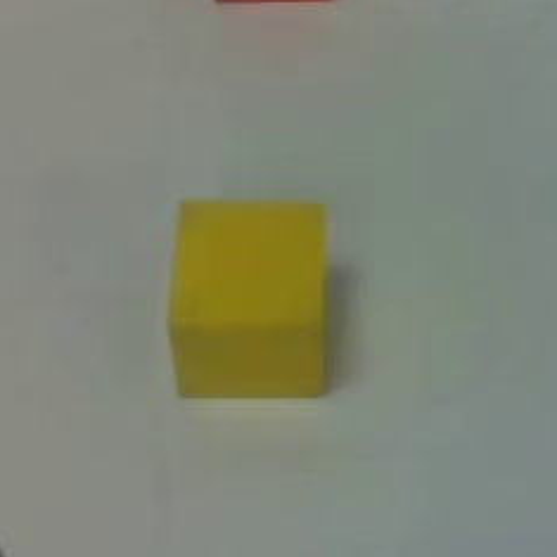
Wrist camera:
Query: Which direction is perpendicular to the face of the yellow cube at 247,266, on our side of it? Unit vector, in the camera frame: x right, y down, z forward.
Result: [-0.03, -0.56, -0.83]
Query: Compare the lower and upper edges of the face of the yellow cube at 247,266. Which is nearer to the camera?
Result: The lower edge.
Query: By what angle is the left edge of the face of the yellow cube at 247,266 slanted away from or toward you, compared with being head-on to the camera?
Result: 3 deg away from me.
